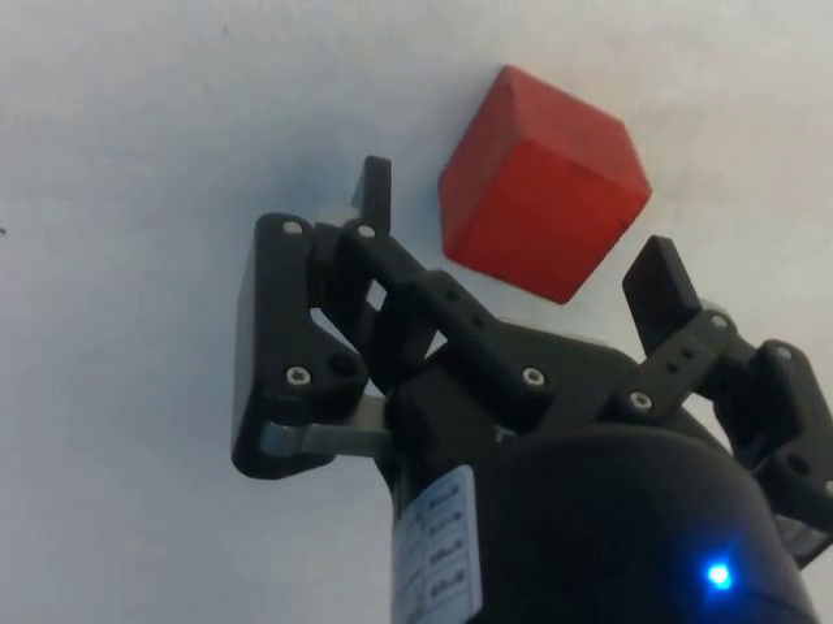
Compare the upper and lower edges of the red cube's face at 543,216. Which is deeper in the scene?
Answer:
Lower
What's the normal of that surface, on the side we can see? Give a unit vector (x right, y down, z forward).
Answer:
x=0.00, y=0.65, z=-0.76
